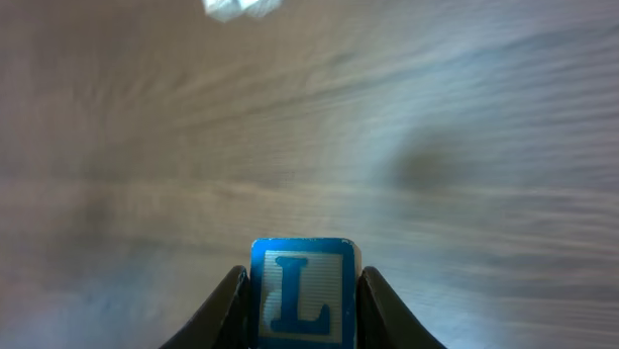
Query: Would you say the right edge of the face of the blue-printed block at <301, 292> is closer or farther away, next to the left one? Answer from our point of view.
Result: Closer.
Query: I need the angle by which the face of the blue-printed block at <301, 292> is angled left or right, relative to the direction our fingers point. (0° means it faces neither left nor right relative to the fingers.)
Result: Left by 13°.
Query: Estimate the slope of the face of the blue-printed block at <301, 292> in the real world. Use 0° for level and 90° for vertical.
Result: 22°.
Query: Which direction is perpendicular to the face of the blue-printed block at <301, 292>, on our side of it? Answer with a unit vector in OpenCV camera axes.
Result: [-0.17, -0.21, -0.96]
